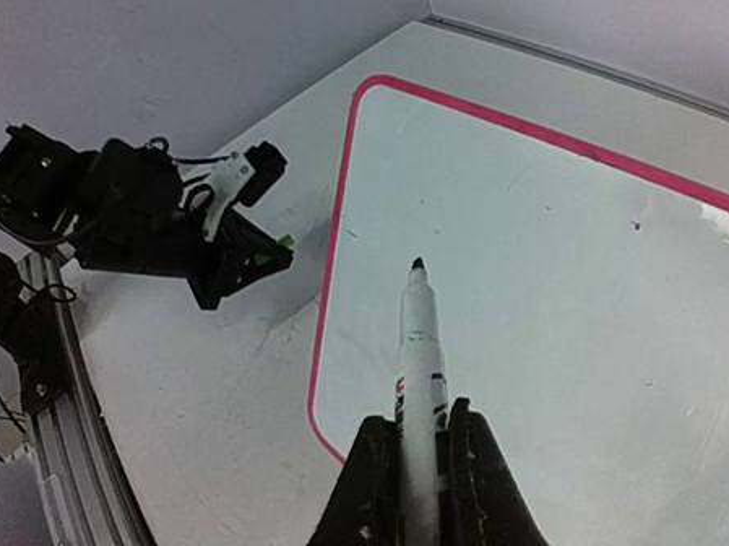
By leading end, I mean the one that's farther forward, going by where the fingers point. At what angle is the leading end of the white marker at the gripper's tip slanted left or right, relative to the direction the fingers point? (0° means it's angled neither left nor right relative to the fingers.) 1° left
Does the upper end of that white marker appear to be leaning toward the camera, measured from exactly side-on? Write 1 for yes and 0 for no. 0
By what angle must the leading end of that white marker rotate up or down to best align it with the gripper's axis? turn it 7° up
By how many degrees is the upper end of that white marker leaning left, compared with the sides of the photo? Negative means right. 1
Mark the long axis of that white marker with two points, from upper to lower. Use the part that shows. (418, 259) and (425, 545)
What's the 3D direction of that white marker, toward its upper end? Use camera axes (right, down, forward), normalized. x=0.08, y=-0.53, z=0.85
